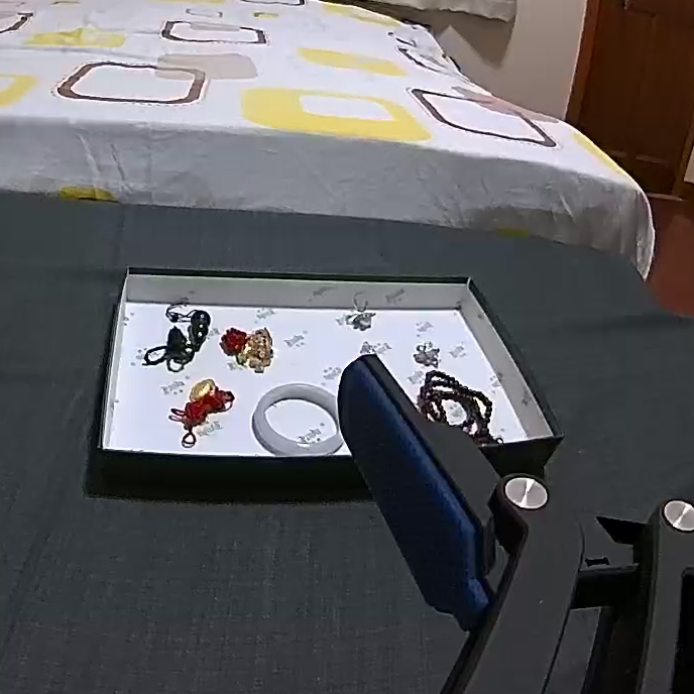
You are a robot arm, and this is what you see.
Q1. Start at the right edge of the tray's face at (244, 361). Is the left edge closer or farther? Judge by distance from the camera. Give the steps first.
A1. Normal (right, down, forward): [0.21, -0.76, -0.61]
Result: closer

